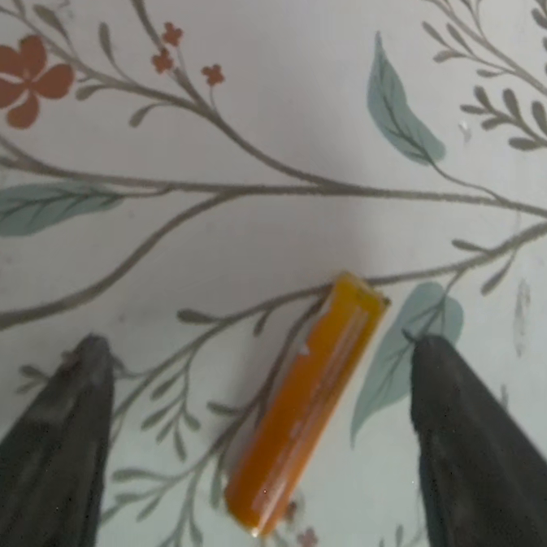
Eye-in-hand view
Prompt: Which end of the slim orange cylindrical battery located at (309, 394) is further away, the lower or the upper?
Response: the lower end

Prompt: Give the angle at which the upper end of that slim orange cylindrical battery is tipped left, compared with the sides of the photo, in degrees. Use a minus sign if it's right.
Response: -28

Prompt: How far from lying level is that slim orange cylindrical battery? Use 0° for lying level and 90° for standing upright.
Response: 1°

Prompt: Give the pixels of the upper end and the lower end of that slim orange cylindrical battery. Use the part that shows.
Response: (366, 283) and (240, 524)

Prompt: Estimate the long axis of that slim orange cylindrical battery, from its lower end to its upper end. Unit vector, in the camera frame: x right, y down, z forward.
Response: (0.53, -0.84, -0.10)

